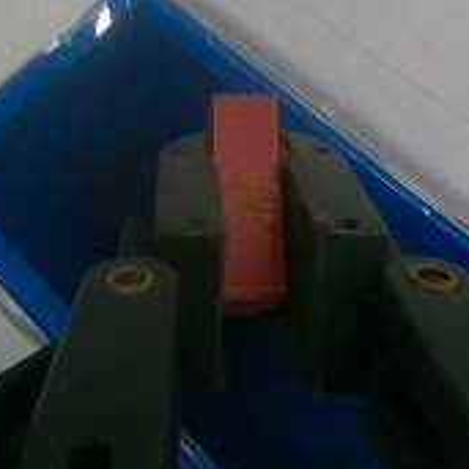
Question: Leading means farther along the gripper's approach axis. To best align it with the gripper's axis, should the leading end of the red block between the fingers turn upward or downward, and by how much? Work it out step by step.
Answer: Ends: upper <245, 93>; lower <259, 313>
Axis, lower to upper (right, down, forward): x=-0.04, y=-0.96, z=0.28
Fingers: x=-0.07, y=-0.44, z=0.90
Result: turn it down by 48 degrees

